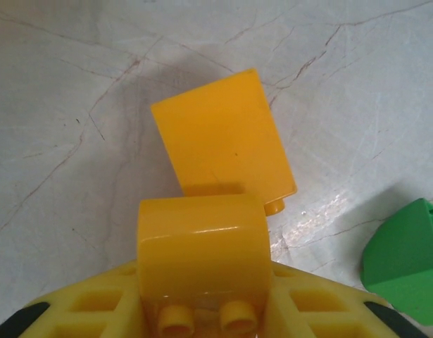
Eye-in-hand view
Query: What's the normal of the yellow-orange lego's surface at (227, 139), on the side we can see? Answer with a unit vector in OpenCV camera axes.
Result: [0.14, 0.07, -0.99]
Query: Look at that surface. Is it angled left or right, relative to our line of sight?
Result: Right
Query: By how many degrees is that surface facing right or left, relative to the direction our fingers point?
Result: 6° right
